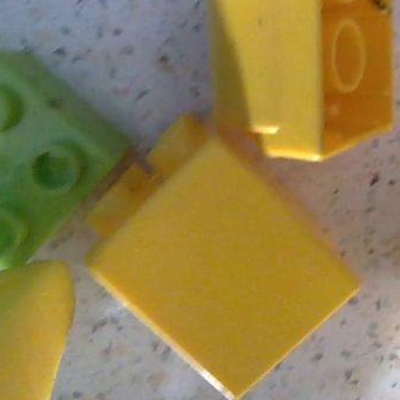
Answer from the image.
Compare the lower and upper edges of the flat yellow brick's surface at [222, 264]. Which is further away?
lower
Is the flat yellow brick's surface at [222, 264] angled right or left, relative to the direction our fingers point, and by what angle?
5° right
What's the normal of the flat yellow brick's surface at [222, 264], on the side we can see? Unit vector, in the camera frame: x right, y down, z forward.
(-0.02, 0.31, -0.95)
